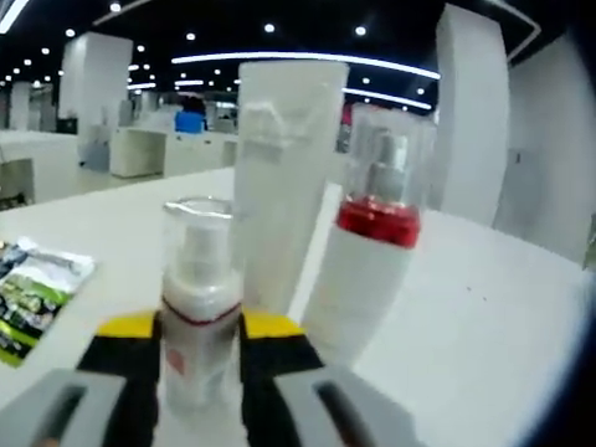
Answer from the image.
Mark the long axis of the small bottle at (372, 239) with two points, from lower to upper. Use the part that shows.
(320, 359) and (396, 110)

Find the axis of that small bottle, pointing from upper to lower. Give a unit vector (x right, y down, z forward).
(-0.26, 0.95, 0.16)

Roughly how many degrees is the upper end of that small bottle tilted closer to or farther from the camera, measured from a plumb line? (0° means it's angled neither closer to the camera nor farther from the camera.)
10° farther from the camera

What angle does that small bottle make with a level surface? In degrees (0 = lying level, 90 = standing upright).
80°

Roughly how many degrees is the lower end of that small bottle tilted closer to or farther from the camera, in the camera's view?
10° farther from the camera

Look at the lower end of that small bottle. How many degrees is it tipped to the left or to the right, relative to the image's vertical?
17° to the left

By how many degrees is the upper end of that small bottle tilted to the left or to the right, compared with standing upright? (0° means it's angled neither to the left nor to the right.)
1° to the left

